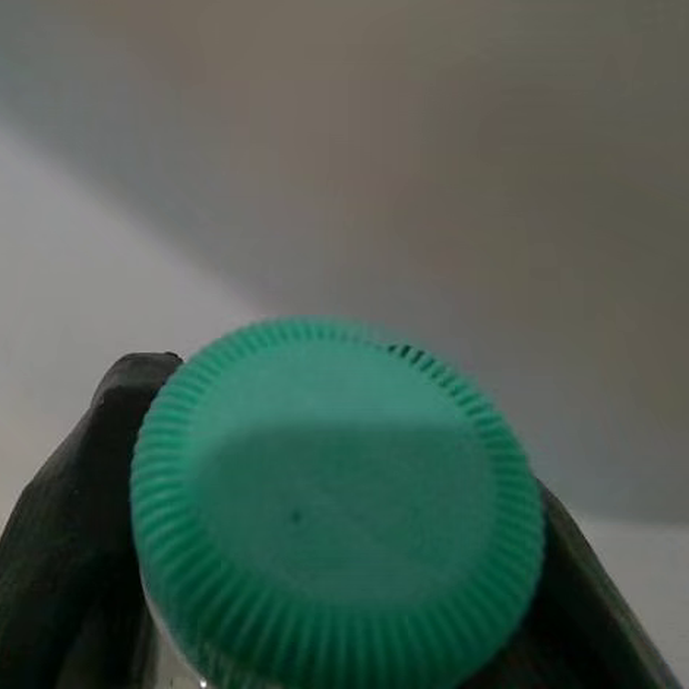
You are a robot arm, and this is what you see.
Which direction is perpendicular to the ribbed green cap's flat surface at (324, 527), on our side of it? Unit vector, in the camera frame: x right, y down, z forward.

(0.28, -0.13, -0.95)

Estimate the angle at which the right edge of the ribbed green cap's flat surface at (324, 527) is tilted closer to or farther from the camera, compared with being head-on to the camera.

14 degrees farther

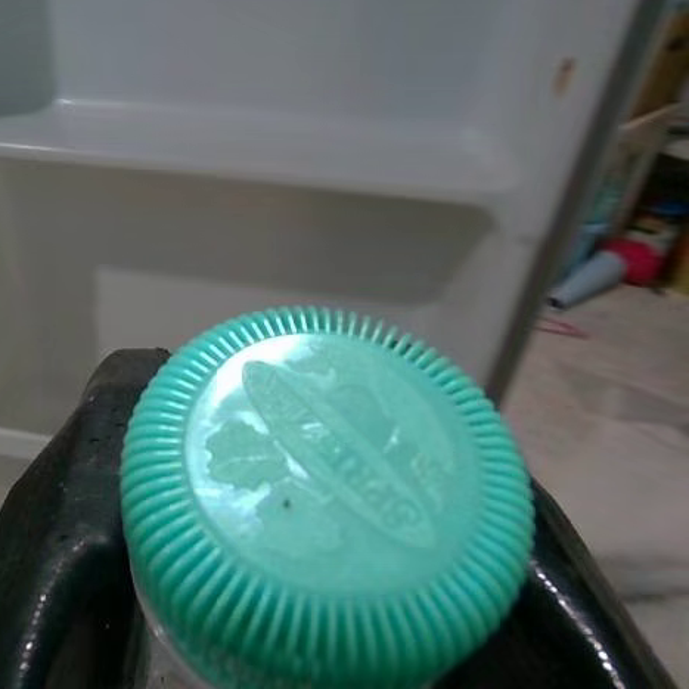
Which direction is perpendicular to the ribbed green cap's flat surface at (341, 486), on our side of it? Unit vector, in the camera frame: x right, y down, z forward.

(0.29, -0.40, -0.87)

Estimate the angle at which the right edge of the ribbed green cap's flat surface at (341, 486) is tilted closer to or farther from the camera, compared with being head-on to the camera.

17 degrees farther

